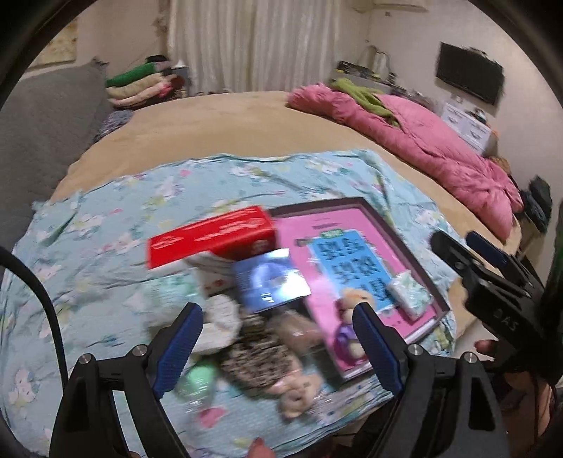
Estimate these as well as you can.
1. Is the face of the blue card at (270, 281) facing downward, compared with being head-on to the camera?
No.
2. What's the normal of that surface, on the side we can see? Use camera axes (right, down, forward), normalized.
(0.07, -0.68, -0.73)
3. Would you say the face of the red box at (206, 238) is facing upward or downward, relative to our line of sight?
Up.
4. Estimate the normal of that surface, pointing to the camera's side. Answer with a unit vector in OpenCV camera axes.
(0.03, -0.73, -0.68)
